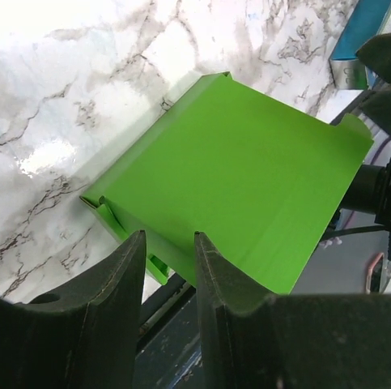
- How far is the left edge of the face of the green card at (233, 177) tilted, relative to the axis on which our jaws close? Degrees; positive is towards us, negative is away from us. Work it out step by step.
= Normal (right, down, forward): [0.03, -0.47, -0.88]
Line between the fingertips: [1.00, 0.00, 0.04]
Result: 0
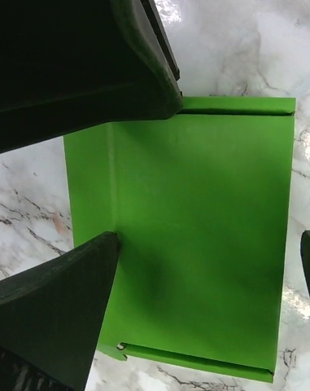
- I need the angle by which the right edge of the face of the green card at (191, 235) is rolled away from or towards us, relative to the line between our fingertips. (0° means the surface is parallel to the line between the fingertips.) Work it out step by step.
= Normal (right, down, forward): [-0.34, 0.20, -0.92]
Line between the fingertips: [0.98, -0.01, -0.20]
Result: towards by 9 degrees
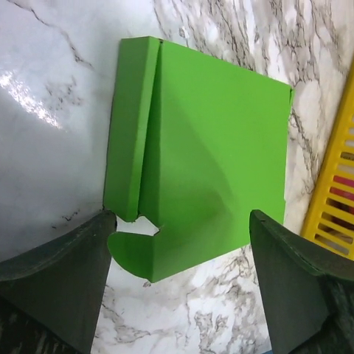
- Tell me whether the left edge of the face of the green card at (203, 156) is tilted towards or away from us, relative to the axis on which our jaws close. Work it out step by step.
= Normal (right, down, forward): [0.67, 0.14, -0.73]
Line between the fingertips: [1.00, -0.01, -0.06]
Result: towards
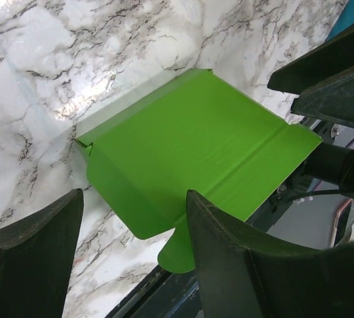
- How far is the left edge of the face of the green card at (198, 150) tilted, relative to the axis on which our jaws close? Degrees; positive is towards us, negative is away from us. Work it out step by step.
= Normal (right, down, forward): [0.13, -0.56, -0.82]
Line between the fingertips: [0.99, 0.00, 0.12]
Result: 2
